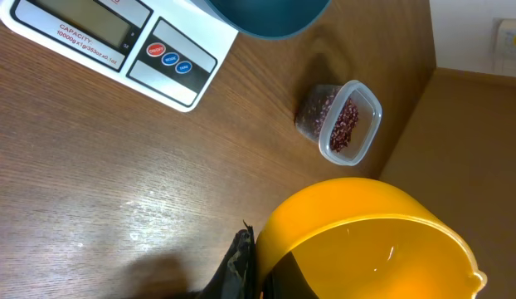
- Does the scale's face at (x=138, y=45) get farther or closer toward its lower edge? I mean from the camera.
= farther
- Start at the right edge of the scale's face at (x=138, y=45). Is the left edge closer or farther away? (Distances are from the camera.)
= closer
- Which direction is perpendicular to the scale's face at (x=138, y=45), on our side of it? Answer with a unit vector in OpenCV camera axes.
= [0.61, 0.46, -0.64]
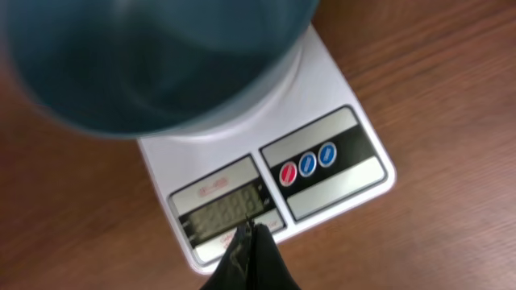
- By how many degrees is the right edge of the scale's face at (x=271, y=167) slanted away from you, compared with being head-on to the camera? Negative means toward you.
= -5
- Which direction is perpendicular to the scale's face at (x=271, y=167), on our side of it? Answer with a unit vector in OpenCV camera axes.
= [-0.14, -0.07, -0.99]
